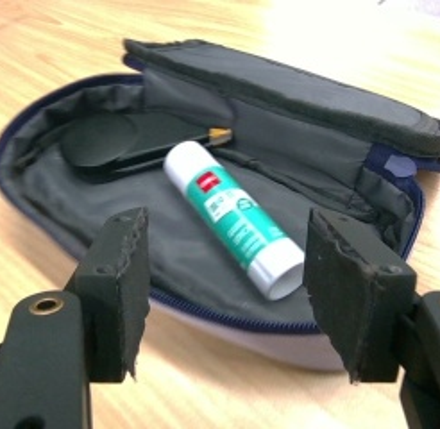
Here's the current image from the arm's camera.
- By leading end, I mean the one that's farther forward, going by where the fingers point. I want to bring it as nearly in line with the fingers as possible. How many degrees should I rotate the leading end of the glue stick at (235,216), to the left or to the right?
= Turn it right by 33 degrees.
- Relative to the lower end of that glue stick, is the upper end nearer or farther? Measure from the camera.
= Farther.
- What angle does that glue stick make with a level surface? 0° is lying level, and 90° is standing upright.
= 1 degree.
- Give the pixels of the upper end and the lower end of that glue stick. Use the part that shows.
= (174,147) and (297,288)
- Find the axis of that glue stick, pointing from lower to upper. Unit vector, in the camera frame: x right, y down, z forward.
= x=-0.53, y=-0.63, z=0.56
